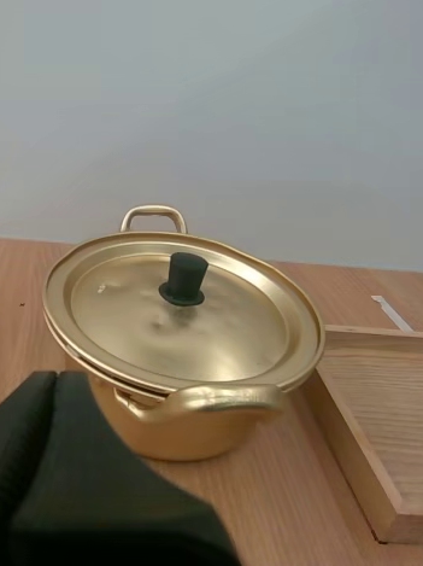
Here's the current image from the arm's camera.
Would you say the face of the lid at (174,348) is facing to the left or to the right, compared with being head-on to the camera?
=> to the right
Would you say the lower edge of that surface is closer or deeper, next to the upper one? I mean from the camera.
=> closer
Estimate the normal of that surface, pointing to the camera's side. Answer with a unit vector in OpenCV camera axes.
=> x=0.21, y=-0.85, z=-0.49
